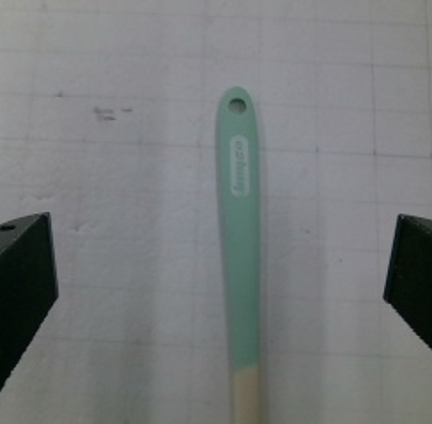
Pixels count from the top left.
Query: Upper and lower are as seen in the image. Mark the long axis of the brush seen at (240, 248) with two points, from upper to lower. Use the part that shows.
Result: (232, 87) and (248, 423)
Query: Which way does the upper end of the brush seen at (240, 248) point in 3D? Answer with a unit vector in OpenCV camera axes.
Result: [-0.04, -0.99, 0.14]
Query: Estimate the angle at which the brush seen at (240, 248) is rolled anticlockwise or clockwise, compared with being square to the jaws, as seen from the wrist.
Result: Anticlockwise by 2 degrees.
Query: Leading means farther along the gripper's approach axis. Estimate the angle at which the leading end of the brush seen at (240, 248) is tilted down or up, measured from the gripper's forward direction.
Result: Up by 64 degrees.
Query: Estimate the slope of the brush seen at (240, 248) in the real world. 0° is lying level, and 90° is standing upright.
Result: 0 degrees.
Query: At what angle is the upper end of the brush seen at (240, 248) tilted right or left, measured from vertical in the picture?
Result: Left by 3 degrees.
